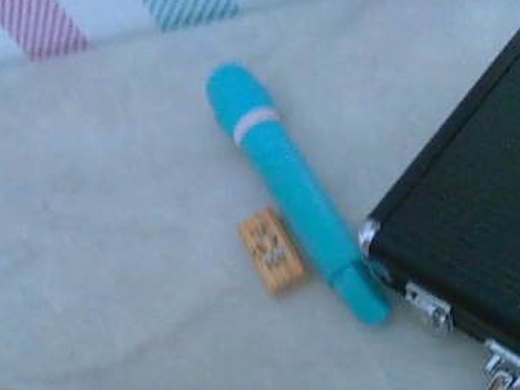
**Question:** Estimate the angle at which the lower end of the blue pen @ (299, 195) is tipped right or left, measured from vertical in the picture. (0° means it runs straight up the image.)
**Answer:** right by 32°

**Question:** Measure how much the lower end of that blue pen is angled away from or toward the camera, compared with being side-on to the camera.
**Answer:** toward by 32°

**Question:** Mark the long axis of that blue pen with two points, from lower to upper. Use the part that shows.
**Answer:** (379, 323) and (219, 67)

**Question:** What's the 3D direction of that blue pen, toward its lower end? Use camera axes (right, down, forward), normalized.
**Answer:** (0.43, 0.73, -0.53)

